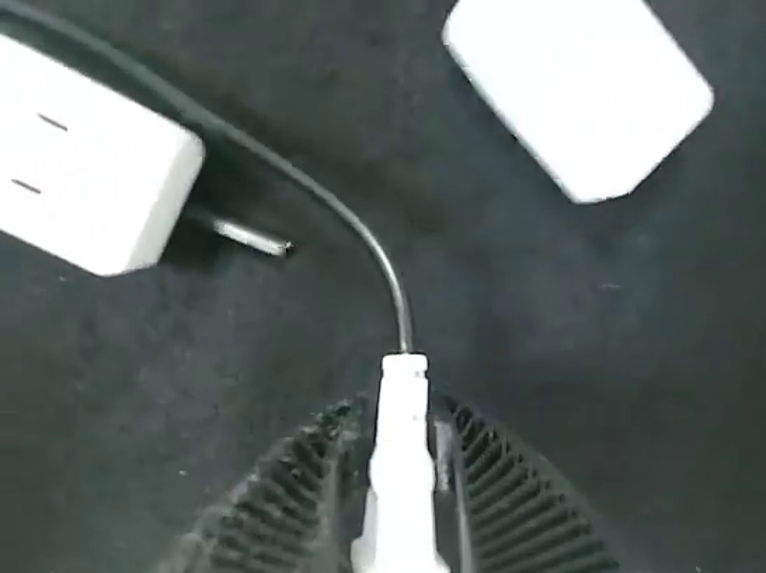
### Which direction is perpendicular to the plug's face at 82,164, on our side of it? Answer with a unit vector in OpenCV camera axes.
x=0.07, y=0.06, z=-1.00

